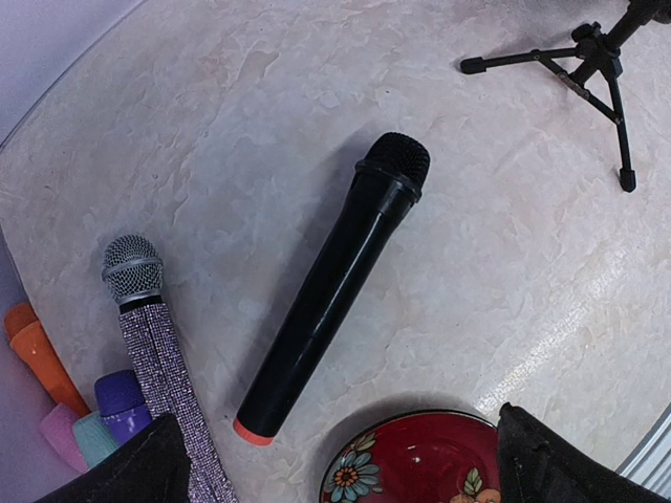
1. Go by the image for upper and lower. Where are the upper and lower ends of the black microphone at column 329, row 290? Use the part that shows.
column 410, row 138 and column 247, row 440
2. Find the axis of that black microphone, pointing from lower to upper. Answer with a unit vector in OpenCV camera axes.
(0.47, -0.88, -0.02)
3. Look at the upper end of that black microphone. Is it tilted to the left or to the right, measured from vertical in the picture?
To the right
